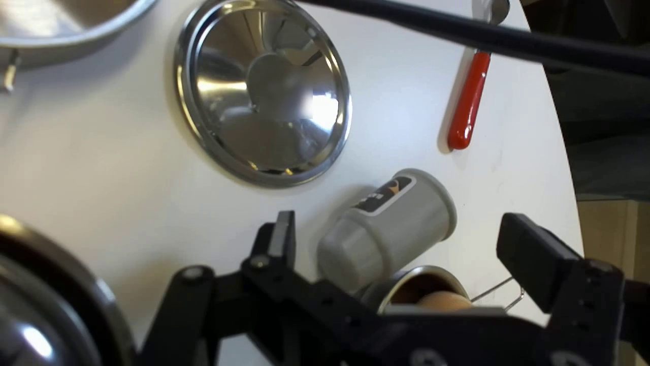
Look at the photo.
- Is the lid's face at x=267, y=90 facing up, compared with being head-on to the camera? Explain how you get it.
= Normal (right, down, forward): [0.59, -0.12, -0.80]
Result: Yes.
